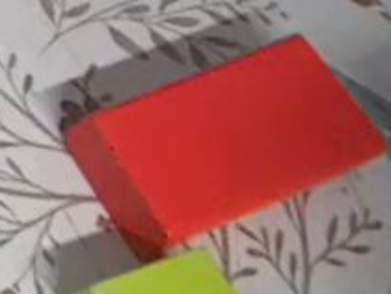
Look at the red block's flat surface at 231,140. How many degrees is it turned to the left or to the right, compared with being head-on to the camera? 32 degrees right
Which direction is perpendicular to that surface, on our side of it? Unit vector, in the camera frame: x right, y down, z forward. (0.49, -0.34, -0.80)
